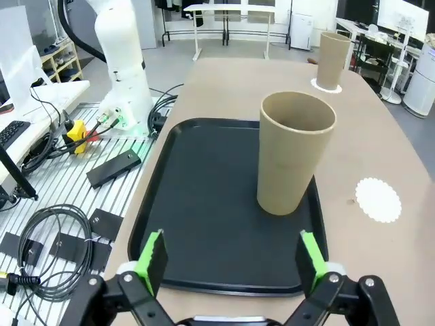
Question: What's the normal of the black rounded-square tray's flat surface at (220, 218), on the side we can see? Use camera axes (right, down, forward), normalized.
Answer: [-0.03, -0.72, -0.70]

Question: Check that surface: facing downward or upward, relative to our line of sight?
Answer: upward

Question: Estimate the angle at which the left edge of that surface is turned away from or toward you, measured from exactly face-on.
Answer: 1° away from me

